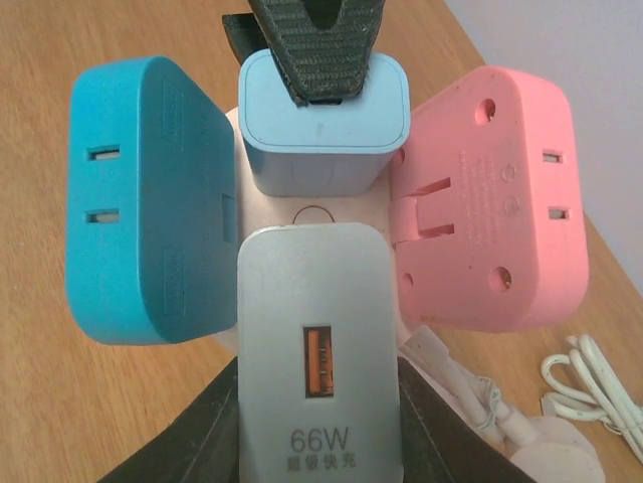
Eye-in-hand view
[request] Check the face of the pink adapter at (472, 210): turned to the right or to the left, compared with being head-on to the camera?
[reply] left
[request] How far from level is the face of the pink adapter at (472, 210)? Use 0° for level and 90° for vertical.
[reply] 86 degrees
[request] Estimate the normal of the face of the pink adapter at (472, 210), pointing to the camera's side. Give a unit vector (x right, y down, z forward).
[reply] x=-0.92, y=-0.05, z=-0.39
